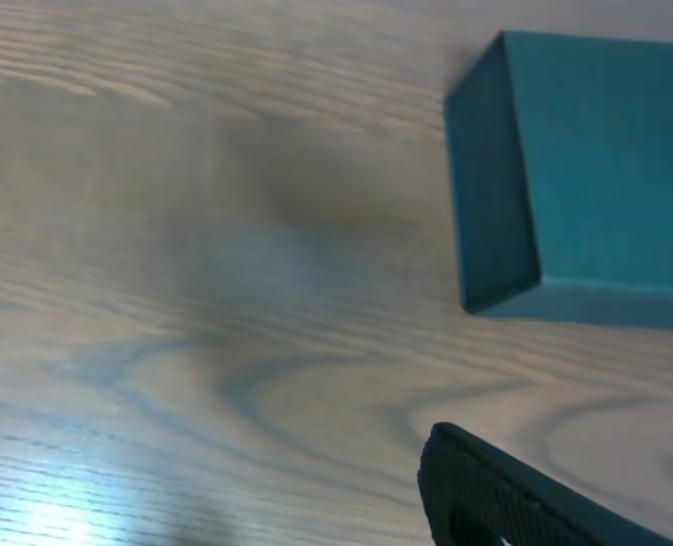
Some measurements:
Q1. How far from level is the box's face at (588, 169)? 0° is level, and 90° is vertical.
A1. 1 deg

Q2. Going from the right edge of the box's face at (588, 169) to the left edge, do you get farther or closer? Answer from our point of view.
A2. closer

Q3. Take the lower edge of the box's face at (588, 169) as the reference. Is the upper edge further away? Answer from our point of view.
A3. yes

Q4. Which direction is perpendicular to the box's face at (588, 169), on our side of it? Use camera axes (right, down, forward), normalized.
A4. x=0.28, y=-0.31, z=-0.91

